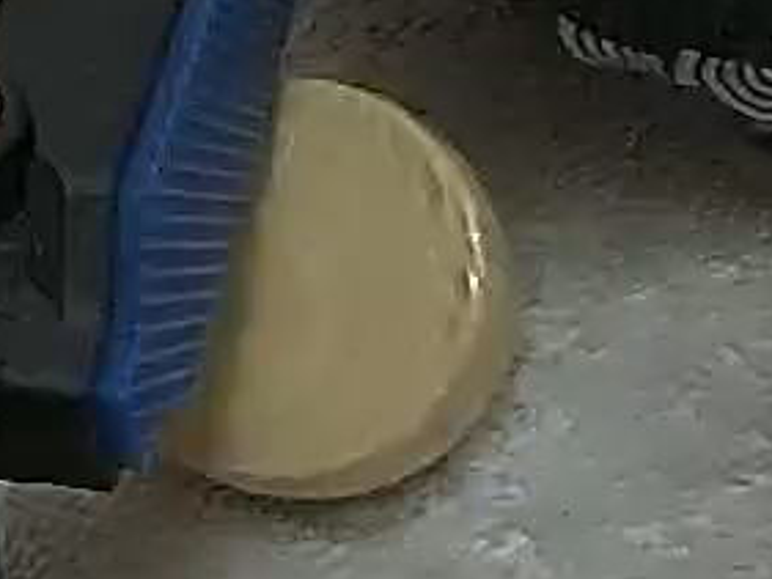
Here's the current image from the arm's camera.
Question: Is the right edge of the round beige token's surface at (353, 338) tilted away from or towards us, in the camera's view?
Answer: Towards.

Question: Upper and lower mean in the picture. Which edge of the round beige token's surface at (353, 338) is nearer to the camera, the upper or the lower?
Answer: Lower.

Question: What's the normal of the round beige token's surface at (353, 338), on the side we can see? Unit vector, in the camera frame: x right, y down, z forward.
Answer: x=-0.28, y=-0.17, z=-0.94

